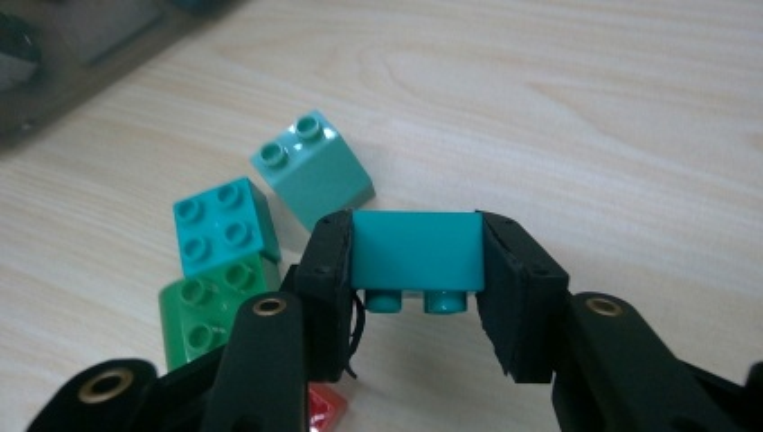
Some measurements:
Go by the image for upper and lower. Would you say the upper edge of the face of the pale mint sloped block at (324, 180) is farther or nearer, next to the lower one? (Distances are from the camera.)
Nearer
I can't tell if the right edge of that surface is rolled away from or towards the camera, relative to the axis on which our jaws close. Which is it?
Away from the camera
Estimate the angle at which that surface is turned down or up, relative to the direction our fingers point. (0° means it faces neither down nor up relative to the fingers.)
Down by 1 degree
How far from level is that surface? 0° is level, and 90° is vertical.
49 degrees
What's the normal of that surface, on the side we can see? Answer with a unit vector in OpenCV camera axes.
x=0.38, y=0.31, z=-0.87
